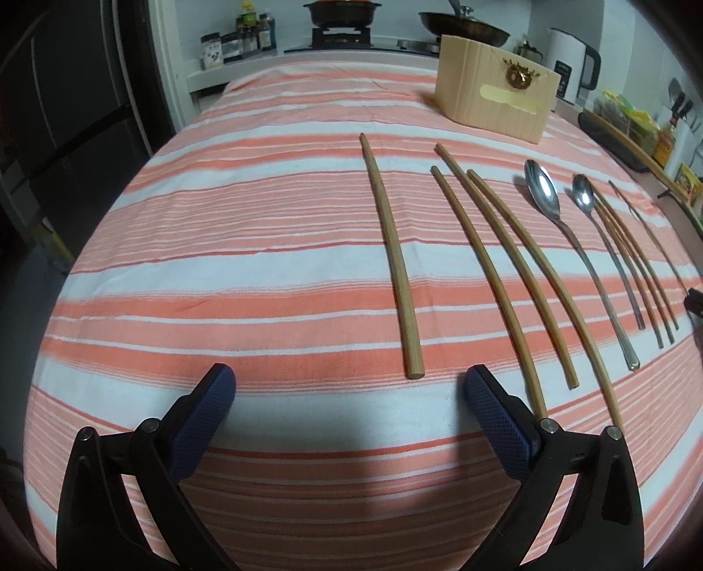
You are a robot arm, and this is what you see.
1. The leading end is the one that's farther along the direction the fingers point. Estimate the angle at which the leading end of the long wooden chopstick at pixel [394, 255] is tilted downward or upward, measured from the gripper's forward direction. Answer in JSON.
{"direction": "up", "degrees": 40}
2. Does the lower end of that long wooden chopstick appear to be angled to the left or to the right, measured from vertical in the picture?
Right.
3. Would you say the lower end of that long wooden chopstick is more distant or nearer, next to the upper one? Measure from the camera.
Nearer.
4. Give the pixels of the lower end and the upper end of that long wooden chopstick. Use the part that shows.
[418, 379] and [363, 133]
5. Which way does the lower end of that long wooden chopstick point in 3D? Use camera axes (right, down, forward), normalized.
x=0.07, y=0.81, z=-0.58
